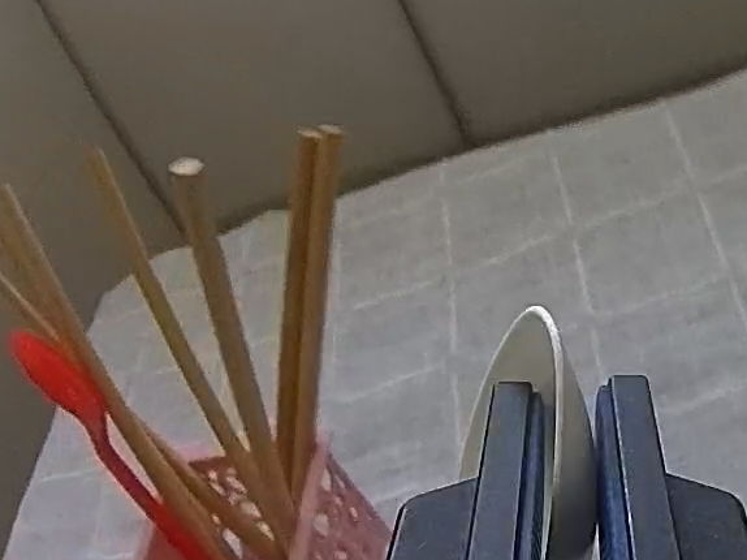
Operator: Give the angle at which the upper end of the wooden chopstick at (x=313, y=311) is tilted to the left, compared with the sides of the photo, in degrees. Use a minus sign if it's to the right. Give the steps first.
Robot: Ends: upper (x=331, y=126); lower (x=301, y=495)
Result: -5
